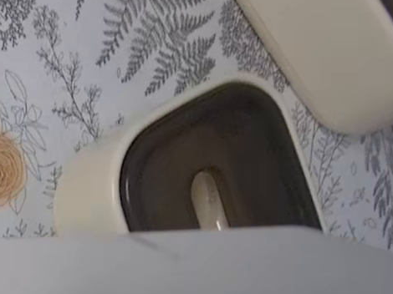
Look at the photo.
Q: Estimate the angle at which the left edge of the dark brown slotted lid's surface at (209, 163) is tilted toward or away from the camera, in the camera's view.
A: 44° toward
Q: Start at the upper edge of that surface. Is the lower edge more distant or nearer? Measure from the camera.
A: nearer
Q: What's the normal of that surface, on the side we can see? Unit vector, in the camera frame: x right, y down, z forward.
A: (0.68, -0.17, -0.72)
